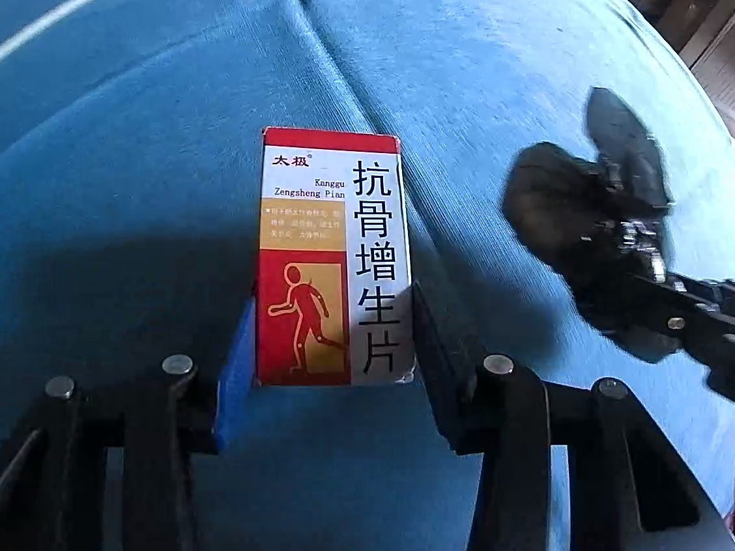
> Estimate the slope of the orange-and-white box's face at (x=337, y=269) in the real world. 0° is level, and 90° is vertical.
4 degrees
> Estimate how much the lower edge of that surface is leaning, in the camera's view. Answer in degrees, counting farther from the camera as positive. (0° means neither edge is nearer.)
-13
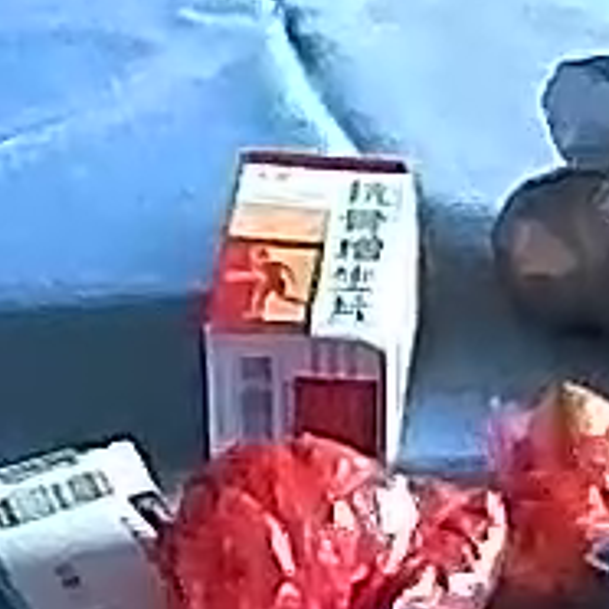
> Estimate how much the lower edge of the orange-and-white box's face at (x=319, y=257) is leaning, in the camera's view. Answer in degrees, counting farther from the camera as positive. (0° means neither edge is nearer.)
-55
